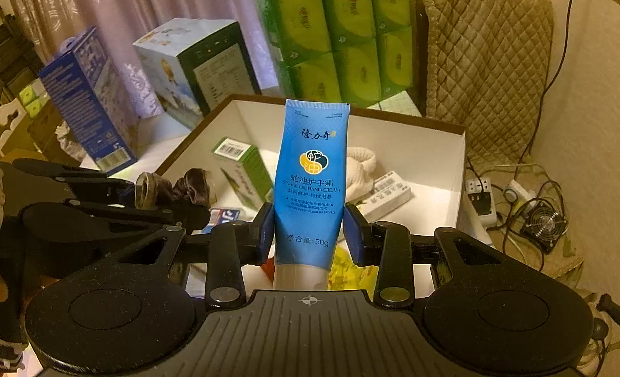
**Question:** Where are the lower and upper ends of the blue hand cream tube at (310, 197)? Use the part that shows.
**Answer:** (299, 292) and (320, 101)

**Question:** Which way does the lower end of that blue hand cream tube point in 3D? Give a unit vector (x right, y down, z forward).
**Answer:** [-0.10, 0.88, -0.47]

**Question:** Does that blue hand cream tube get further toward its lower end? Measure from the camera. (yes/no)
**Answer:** No.

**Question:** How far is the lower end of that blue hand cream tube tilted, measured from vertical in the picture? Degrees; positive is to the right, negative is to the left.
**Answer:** -6

